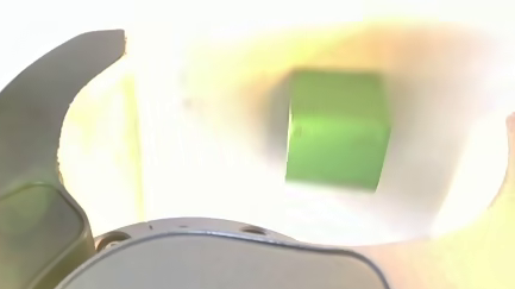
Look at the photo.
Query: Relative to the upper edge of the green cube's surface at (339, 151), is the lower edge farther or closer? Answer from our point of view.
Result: Farther
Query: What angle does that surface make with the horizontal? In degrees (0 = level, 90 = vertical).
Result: 7°
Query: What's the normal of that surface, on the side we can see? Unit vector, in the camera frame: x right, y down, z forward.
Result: [-0.10, 0.58, -0.81]
